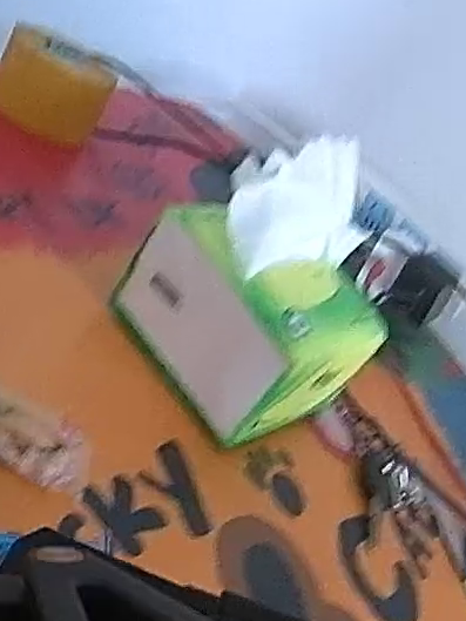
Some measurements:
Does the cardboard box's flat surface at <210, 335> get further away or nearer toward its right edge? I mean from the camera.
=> nearer
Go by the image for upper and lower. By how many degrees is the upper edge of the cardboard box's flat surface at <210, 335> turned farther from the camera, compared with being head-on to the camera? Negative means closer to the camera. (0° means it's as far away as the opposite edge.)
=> -6
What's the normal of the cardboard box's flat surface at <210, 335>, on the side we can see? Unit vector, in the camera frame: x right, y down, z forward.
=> x=-0.48, y=0.07, z=-0.87
